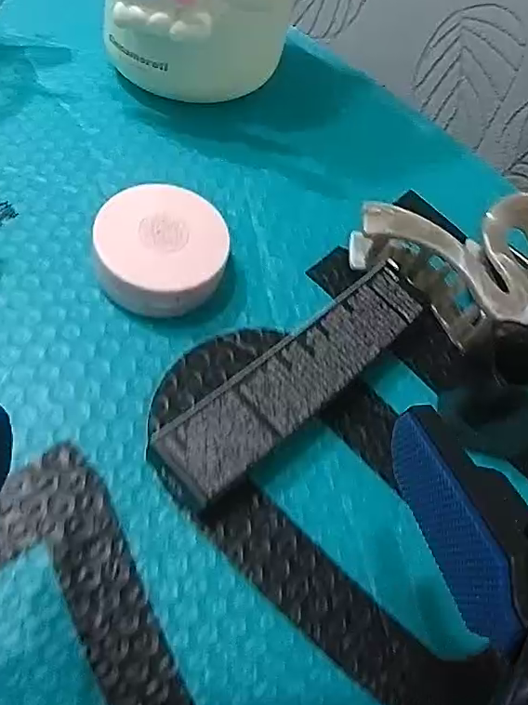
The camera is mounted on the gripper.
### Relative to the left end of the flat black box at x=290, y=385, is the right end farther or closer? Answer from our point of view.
Farther

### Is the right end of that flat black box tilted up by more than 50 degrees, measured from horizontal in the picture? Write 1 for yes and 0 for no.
0

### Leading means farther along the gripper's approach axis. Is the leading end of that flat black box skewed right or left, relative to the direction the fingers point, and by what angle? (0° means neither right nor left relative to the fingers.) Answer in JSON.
{"direction": "right", "degrees": 53}

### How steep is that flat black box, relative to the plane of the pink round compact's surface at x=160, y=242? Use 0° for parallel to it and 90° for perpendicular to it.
0 degrees

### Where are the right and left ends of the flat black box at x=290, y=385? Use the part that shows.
x=410, y=281 and x=165, y=483

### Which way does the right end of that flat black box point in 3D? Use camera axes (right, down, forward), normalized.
x=0.70, y=-0.53, z=0.49

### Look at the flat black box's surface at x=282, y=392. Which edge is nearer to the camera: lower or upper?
Lower

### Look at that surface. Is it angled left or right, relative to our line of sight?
Right

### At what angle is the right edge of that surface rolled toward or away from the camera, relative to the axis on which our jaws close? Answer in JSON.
{"direction": "away", "degrees": 8}

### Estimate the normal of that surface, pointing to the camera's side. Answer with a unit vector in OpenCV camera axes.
x=0.25, y=-0.46, z=-0.85

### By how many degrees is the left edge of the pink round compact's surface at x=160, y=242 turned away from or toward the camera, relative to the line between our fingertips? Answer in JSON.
{"direction": "toward", "degrees": 7}

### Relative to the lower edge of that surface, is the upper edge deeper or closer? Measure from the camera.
Deeper

